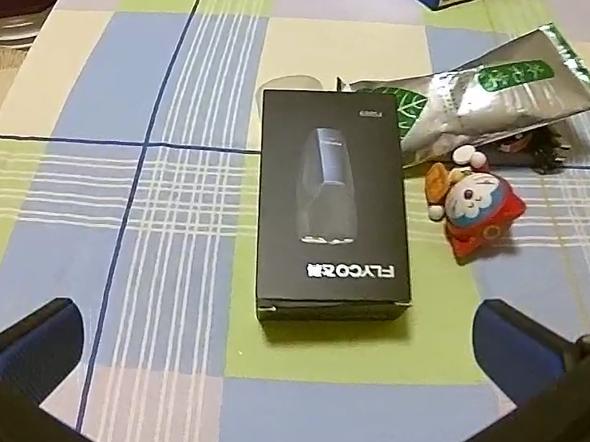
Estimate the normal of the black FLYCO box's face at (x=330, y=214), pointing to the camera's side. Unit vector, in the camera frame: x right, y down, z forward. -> [0.05, -0.38, -0.92]
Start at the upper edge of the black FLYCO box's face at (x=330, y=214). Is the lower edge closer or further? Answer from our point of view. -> closer
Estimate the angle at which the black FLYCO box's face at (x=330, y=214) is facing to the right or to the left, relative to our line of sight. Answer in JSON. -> {"direction": "right", "degrees": 6}
